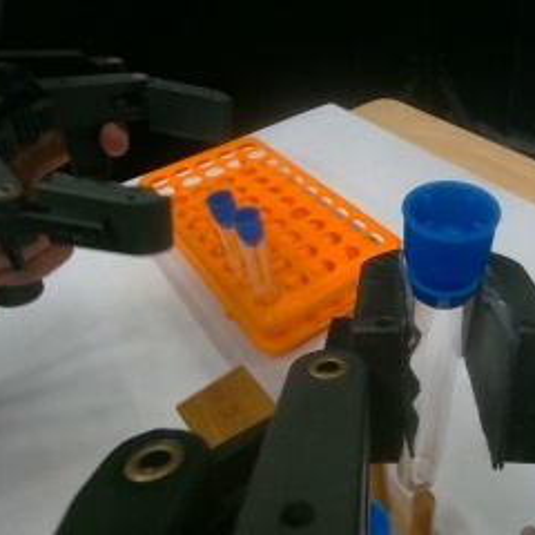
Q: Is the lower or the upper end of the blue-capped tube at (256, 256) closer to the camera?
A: upper
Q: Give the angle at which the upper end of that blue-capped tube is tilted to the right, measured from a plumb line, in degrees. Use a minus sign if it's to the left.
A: 3
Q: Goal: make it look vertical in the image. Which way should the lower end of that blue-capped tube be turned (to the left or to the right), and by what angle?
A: turn it 13° left
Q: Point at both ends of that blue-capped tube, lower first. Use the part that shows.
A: (267, 305) and (245, 207)
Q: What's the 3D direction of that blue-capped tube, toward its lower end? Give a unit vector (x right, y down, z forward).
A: x=0.14, y=0.67, z=0.73
